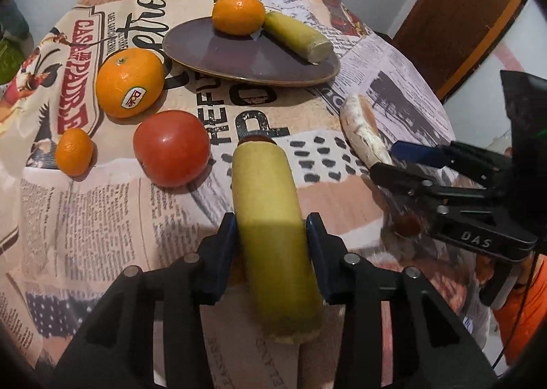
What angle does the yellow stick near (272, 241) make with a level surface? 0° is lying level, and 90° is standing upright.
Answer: 3 deg
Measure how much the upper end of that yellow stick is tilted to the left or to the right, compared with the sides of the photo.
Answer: 11 deg to the left
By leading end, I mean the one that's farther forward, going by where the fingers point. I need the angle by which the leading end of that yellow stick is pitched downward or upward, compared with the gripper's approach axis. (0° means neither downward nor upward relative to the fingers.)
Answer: 48 deg upward
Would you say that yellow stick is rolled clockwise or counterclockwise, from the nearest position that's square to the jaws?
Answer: counterclockwise
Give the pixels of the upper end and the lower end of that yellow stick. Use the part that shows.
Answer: (252, 135) and (294, 344)
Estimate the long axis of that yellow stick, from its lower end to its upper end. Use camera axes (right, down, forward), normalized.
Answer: (-0.19, -0.93, 0.32)
